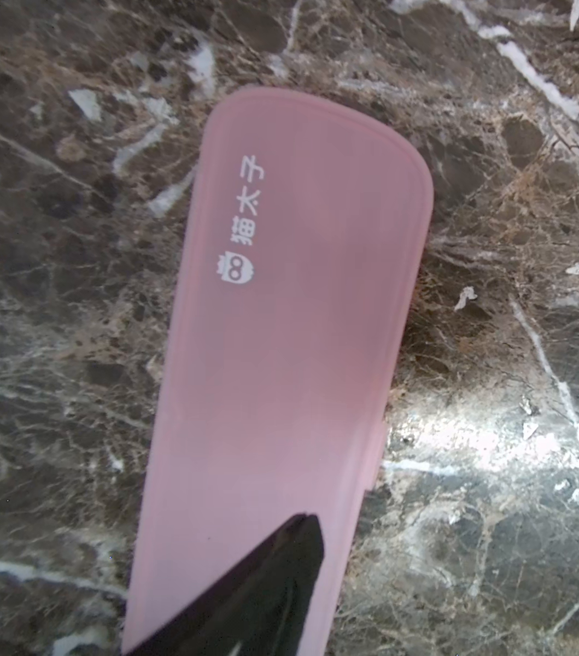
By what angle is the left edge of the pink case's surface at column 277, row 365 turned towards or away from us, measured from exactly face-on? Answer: 23 degrees away.
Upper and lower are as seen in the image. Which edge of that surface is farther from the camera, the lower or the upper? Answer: Lower.
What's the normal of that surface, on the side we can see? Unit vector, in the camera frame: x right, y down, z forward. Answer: [-0.36, 0.17, -0.92]
